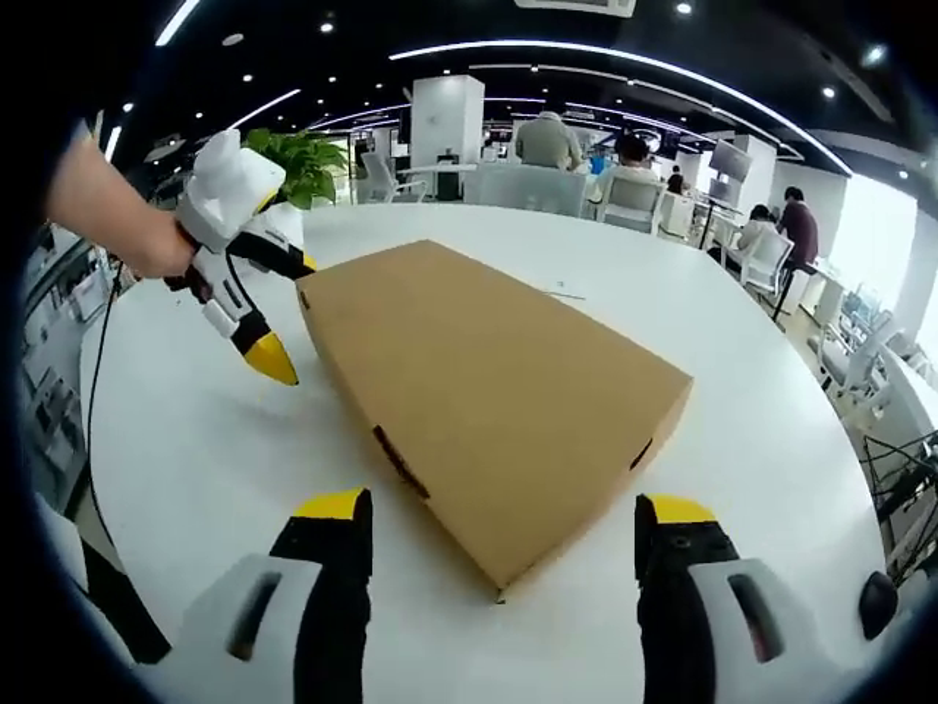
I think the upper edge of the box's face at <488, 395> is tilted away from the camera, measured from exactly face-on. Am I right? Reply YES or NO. YES
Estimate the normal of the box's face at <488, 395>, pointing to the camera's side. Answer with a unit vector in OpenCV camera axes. x=-0.01, y=-0.80, z=-0.60
